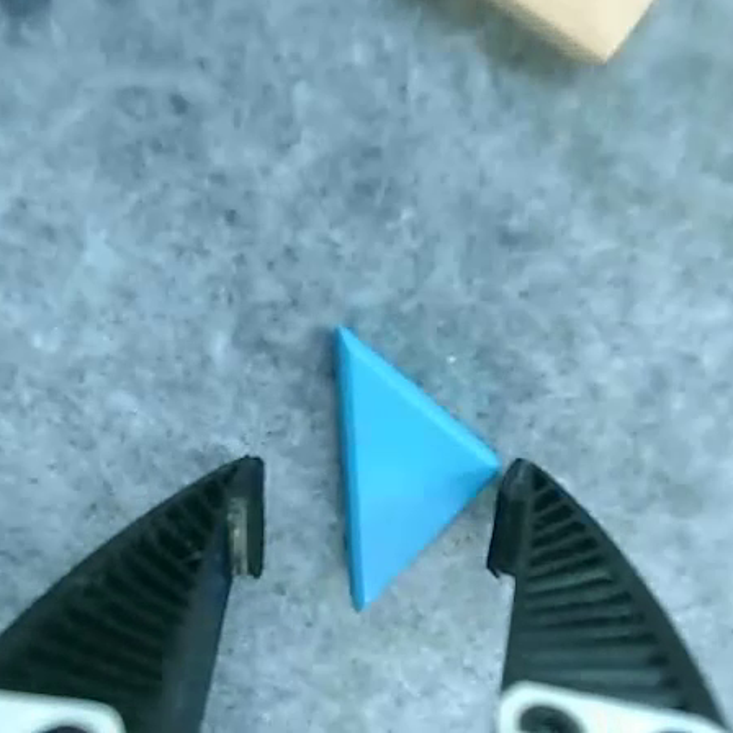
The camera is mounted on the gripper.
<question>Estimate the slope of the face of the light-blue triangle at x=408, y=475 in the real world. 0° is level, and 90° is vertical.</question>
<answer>1 degree</answer>
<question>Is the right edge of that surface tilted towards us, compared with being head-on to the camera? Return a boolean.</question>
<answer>false</answer>
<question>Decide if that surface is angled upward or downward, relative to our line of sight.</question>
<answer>down</answer>
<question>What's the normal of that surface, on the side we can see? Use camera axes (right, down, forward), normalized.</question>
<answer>(0.08, 0.32, -0.95)</answer>
